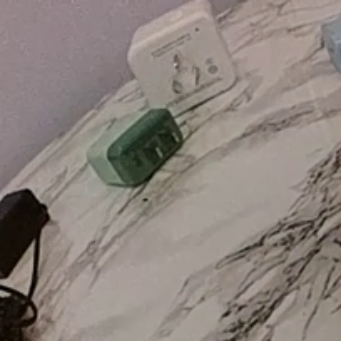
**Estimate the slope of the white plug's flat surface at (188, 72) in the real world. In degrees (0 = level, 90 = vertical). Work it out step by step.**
Normal (right, down, forward): (0.02, 0.41, -0.91)
Up: (-0.49, -0.78, -0.39)
Result: 89°

